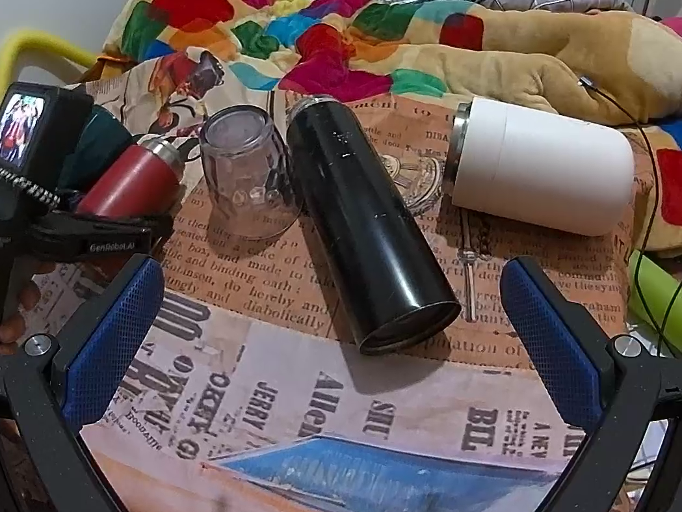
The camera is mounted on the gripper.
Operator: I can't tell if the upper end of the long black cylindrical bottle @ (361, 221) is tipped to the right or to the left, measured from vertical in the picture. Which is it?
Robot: To the left.
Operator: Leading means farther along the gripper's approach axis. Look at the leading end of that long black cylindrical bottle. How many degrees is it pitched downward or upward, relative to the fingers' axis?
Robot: 26 degrees upward.
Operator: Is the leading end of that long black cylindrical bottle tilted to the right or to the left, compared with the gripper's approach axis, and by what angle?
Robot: 18 degrees to the left.
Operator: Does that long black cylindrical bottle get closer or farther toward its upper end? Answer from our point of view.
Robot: Farther.
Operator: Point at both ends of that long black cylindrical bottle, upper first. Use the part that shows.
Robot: (306, 98) and (416, 343)
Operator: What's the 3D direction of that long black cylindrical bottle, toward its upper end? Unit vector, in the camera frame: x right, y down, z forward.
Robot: x=-0.30, y=-0.79, z=0.53
